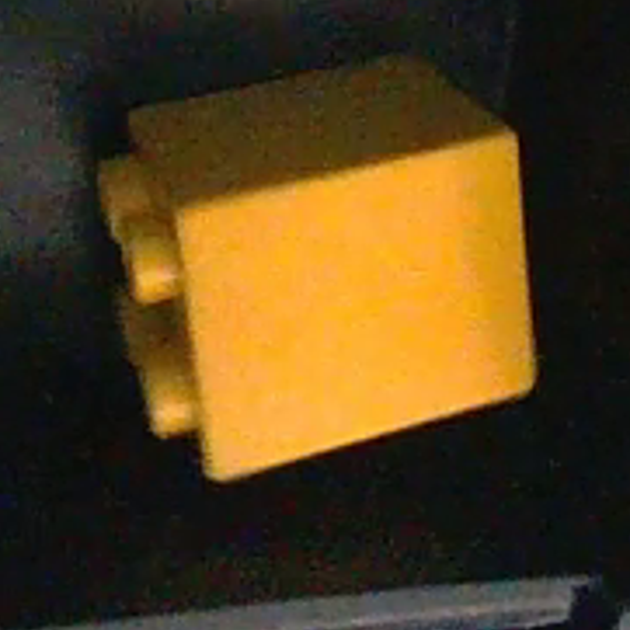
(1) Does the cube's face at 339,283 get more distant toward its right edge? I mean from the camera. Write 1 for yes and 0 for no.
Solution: 1
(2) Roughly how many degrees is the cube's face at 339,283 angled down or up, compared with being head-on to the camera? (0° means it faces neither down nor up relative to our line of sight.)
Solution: 26 degrees down.
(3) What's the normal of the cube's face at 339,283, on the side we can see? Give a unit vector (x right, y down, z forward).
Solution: [0.29, 0.44, -0.85]
